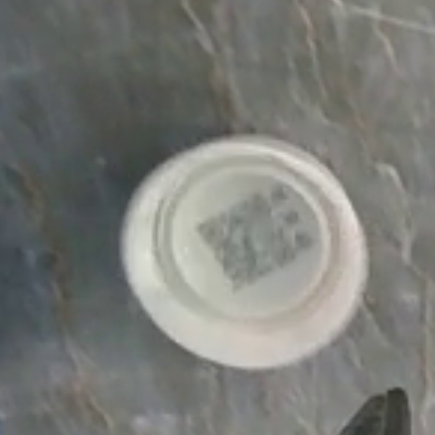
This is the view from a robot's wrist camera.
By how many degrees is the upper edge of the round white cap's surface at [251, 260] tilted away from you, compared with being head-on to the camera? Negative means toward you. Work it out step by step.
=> Normal (right, down, forward): [-0.09, 0.40, -0.91]
Result: -26
